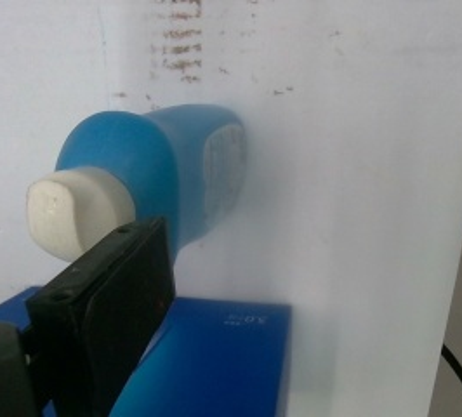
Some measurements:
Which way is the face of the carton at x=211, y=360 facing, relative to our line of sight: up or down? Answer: Up
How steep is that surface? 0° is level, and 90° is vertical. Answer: 85°
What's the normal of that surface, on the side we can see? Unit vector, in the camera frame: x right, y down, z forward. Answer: (-0.02, -0.95, -0.31)
